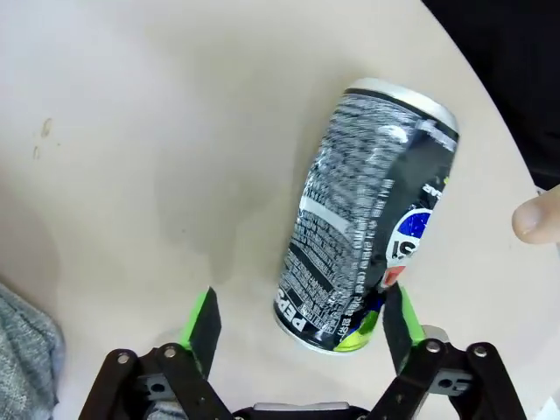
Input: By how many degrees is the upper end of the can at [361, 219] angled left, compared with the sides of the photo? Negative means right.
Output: -22
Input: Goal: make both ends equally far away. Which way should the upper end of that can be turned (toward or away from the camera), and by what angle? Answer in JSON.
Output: {"turn": "away", "degrees": 15}
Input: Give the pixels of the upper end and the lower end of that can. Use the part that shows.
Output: [409, 89] and [304, 344]
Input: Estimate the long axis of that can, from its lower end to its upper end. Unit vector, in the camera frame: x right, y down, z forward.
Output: x=0.31, y=-0.91, z=-0.28
